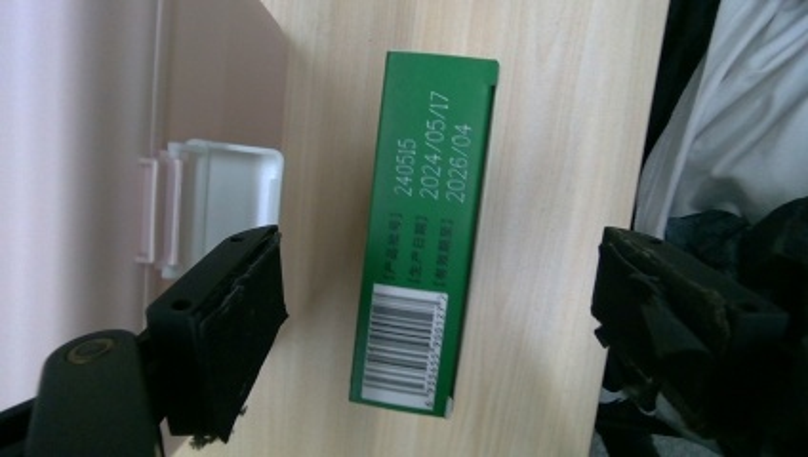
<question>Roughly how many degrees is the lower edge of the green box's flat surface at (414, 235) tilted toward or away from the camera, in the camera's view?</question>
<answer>Away by 4 degrees.</answer>
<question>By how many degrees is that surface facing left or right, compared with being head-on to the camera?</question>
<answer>Left by 2 degrees.</answer>
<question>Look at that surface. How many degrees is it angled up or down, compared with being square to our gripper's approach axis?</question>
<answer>Up by 15 degrees.</answer>
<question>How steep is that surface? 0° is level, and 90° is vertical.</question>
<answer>2 degrees.</answer>
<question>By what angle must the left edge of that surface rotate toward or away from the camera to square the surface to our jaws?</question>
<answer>Turn it toward the camera by 4 degrees.</answer>
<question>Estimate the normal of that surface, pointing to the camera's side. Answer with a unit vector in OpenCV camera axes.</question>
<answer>x=-0.07, y=0.05, z=-1.00</answer>
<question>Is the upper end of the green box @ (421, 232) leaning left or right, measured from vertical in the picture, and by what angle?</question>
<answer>Right by 7 degrees.</answer>
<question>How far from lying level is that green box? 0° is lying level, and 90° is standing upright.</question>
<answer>2 degrees.</answer>
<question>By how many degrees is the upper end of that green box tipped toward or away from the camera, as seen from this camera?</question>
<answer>Toward by 4 degrees.</answer>
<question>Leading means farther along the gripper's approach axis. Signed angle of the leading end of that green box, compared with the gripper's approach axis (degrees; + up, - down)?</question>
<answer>75</answer>
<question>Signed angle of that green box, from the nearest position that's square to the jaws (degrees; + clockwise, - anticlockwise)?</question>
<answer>7</answer>
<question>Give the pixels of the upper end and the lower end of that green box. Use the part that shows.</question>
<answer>(444, 55) and (398, 410)</answer>
